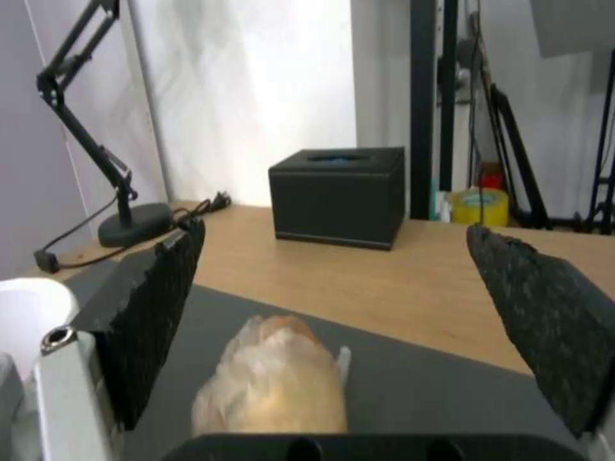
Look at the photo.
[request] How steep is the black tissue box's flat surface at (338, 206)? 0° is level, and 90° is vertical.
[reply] 88 degrees
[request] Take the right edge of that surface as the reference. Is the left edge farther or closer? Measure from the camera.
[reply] Farther
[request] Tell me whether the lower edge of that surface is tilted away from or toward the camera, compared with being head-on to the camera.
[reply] Away from the camera
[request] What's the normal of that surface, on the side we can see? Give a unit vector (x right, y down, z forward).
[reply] x=-0.45, y=0.34, z=-0.83
